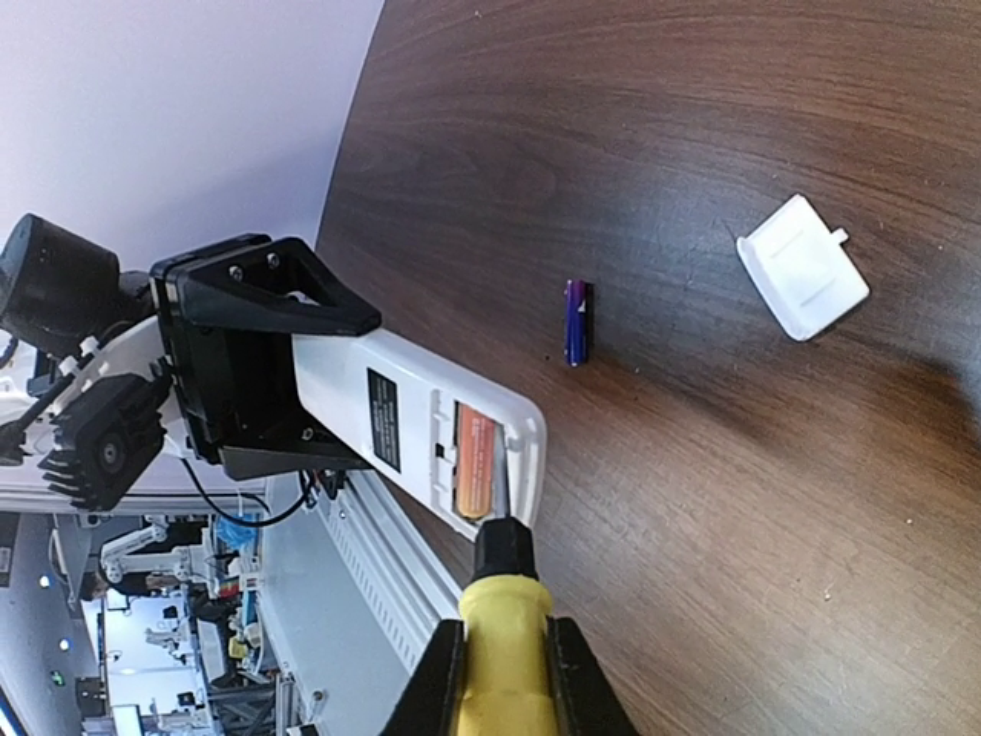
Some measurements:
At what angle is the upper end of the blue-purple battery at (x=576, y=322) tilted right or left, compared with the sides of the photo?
1° right

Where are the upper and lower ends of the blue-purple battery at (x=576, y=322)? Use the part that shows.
(x=576, y=279) and (x=575, y=365)

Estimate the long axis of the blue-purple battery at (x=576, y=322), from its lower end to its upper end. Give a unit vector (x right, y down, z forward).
x=0.03, y=-1.00, z=0.02

